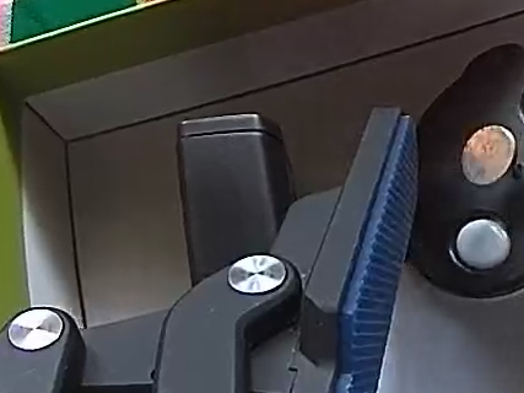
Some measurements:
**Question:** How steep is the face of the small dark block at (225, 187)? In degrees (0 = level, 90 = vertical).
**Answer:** 11 degrees

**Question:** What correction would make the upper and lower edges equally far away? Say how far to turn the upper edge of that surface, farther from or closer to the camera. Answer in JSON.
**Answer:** {"turn": "closer", "degrees": 20}

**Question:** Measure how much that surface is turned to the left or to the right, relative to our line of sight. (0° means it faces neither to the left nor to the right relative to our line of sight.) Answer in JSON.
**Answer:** {"direction": "left", "degrees": 7}

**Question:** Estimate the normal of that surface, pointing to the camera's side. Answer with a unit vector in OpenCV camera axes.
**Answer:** [-0.08, -0.32, -0.94]

